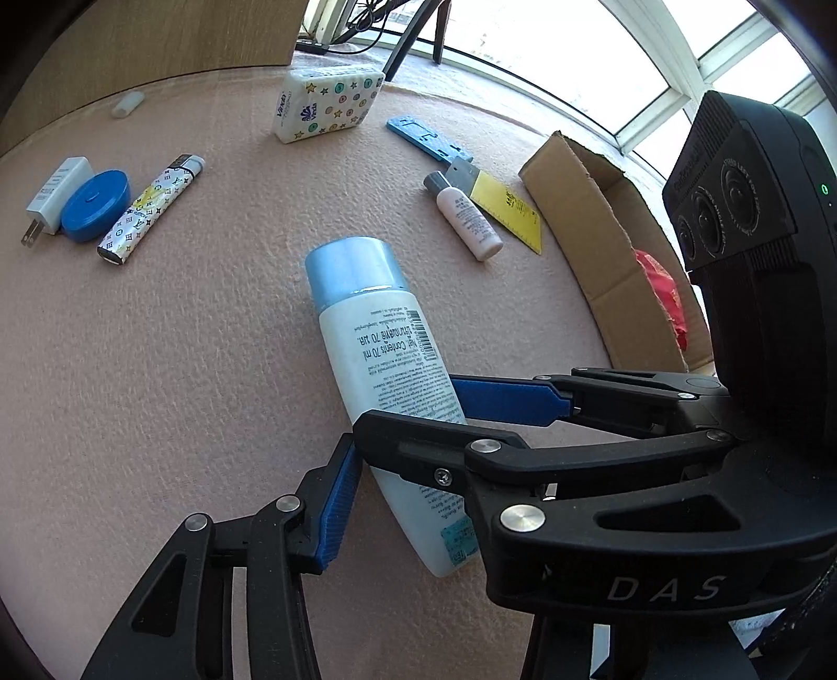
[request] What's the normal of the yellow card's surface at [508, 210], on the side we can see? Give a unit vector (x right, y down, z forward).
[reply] [0.46, -0.29, -0.84]
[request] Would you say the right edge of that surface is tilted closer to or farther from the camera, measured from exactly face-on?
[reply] farther
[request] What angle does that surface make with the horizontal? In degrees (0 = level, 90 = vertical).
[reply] 6°
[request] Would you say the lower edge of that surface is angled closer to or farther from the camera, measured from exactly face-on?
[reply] closer
